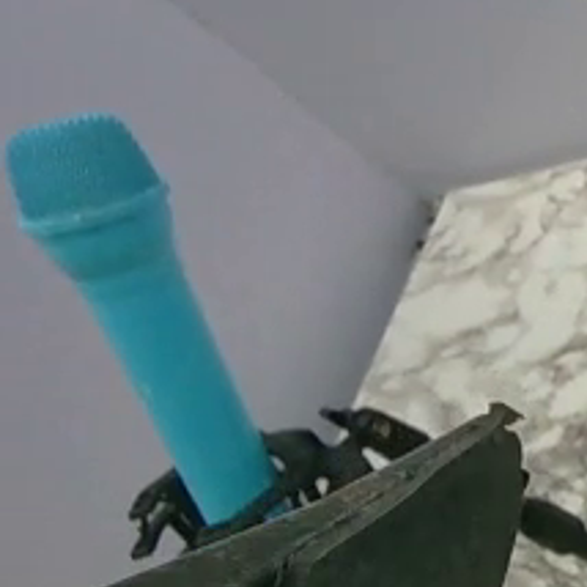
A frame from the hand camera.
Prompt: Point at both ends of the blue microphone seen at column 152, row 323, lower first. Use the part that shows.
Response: column 243, row 511 and column 53, row 121

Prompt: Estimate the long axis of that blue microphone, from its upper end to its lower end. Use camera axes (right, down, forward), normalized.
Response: [0.33, 0.89, 0.32]

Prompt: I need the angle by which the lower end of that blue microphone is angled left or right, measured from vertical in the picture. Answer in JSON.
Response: {"direction": "right", "degrees": 26}

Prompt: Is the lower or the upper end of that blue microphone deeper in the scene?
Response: Lower.

